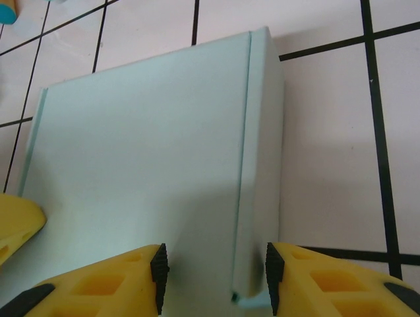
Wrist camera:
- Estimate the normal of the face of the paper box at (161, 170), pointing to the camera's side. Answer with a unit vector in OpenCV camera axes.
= (-0.47, -0.26, -0.85)
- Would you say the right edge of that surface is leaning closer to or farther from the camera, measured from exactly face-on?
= Closer to the camera.
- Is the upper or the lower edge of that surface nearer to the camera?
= The lower edge.
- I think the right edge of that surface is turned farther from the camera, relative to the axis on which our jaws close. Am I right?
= No.
